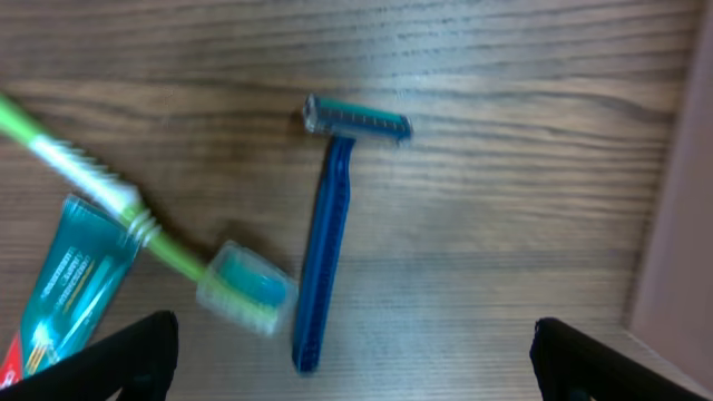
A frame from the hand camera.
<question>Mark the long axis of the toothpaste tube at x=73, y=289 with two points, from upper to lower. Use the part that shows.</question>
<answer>x=111, y=207 and x=25, y=388</answer>
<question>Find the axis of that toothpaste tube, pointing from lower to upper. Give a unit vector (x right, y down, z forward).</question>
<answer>x=0.43, y=-0.90, z=-0.01</answer>
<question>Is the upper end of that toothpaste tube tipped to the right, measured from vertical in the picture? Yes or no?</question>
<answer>Yes</answer>
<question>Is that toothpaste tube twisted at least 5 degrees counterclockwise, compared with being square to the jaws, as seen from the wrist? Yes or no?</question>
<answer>No</answer>
